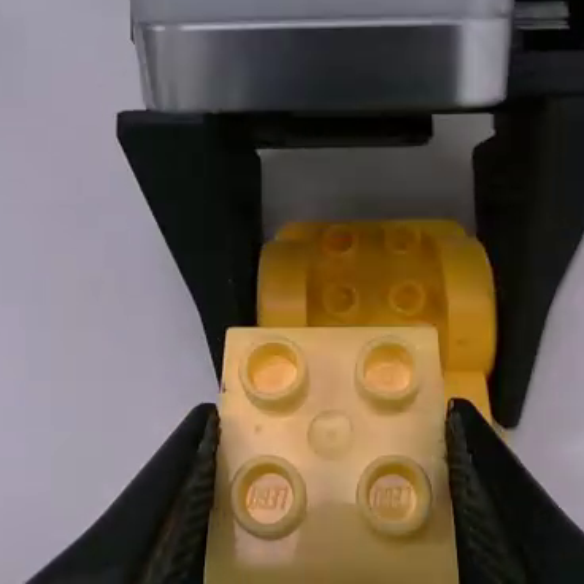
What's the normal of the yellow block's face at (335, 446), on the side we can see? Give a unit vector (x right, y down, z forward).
x=-0.08, y=-0.40, z=-0.91

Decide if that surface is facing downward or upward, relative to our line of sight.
Up

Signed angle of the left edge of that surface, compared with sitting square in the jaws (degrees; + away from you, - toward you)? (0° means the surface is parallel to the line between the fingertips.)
0

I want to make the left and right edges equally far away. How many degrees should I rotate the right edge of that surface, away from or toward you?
Turn it 1 deg away from me

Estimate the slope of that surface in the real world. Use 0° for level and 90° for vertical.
0 deg

